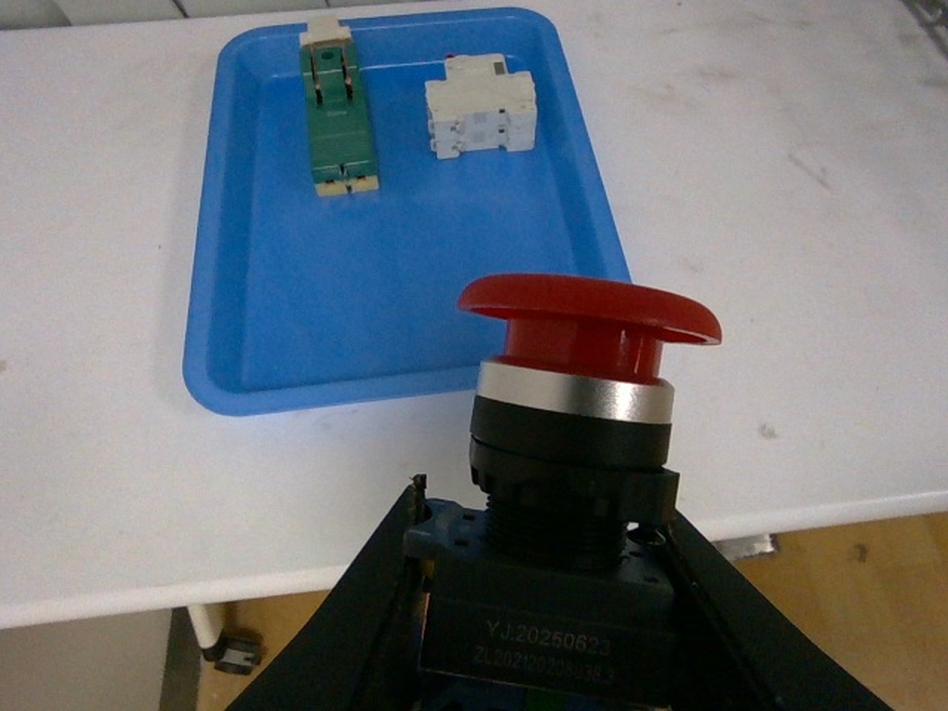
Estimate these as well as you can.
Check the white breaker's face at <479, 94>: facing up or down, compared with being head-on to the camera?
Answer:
Up
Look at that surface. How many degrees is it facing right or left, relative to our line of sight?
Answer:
0 degrees
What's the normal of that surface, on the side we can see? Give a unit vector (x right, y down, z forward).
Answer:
(-0.01, -0.44, -0.90)
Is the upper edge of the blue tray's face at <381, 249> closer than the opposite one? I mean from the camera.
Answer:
No
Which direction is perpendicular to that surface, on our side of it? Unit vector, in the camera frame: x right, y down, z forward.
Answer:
(-0.01, -0.44, -0.90)
